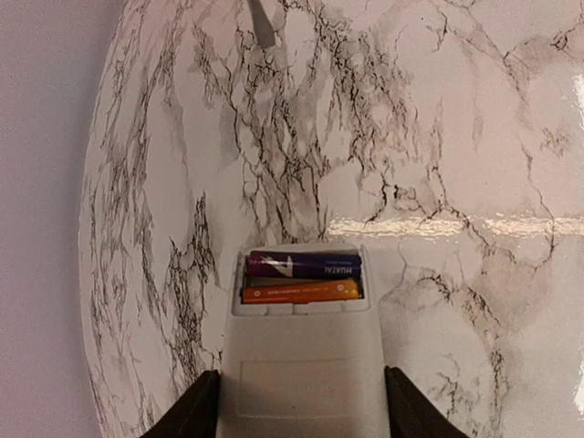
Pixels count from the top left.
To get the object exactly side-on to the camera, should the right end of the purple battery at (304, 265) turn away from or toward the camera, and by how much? 0 degrees.
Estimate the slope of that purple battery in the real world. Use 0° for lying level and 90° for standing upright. 31 degrees.
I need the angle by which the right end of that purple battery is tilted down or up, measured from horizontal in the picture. 2 degrees down.
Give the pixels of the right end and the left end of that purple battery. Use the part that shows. (360, 267) and (247, 263)
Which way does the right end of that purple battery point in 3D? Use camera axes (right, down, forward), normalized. x=1.00, y=0.04, z=-0.04
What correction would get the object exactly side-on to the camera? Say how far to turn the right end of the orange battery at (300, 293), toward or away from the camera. Turn it 4 degrees away from the camera.
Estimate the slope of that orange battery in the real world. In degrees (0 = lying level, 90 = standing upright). 28 degrees.
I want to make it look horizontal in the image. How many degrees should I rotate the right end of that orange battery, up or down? Turn it 3 degrees down.
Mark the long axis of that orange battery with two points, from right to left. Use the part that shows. (358, 289) and (242, 295)
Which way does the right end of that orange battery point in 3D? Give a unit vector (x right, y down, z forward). x=0.99, y=-0.07, z=-0.08
